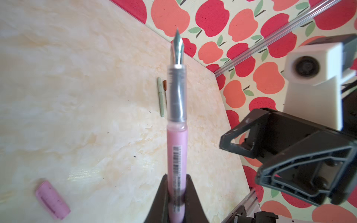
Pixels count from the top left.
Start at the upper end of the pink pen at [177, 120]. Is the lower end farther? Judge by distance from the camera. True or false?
True.
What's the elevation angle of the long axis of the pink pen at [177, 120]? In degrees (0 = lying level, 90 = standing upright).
28°.
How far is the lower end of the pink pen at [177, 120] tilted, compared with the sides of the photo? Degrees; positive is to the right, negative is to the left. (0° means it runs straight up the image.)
0
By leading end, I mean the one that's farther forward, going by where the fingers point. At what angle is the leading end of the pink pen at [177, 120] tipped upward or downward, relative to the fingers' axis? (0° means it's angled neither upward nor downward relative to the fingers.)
74° up.
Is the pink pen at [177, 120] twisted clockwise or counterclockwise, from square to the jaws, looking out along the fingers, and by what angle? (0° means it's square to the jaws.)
0°.
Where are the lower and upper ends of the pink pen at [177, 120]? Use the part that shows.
[177, 222] and [176, 29]
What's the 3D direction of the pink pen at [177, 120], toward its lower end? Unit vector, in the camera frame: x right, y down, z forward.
(0.00, 0.98, 0.20)
